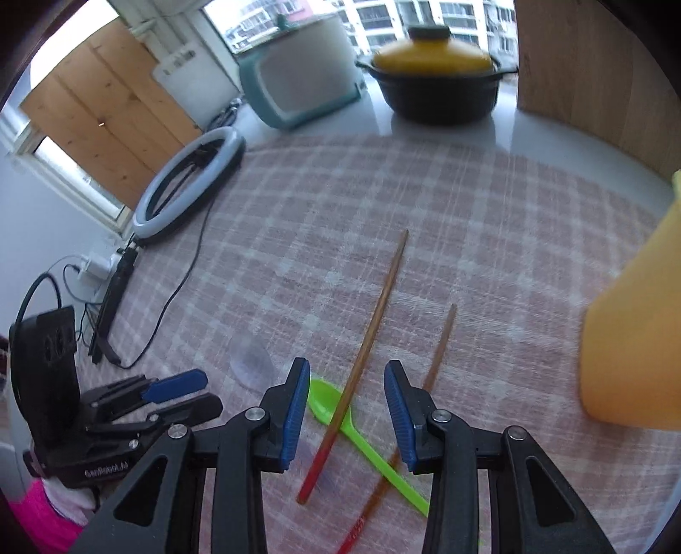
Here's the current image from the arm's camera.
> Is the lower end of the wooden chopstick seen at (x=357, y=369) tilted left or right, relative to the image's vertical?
Left.
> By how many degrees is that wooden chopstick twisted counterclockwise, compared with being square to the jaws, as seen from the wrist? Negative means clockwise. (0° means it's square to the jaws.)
-25
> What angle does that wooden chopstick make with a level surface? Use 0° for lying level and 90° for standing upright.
1 degree.
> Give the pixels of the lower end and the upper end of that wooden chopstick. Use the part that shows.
(x=300, y=503) and (x=406, y=229)
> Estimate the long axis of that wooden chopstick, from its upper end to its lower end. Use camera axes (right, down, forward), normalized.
[-0.37, 0.87, -0.33]
